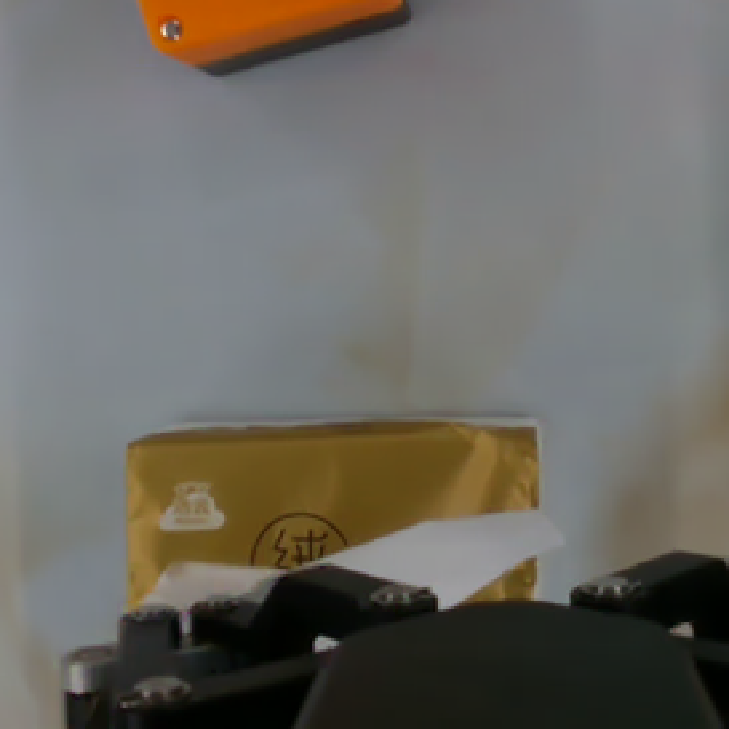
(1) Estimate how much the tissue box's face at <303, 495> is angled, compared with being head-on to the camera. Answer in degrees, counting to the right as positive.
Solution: -7
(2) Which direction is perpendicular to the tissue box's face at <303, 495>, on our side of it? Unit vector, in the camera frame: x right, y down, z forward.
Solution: x=-0.07, y=0.00, z=-1.00
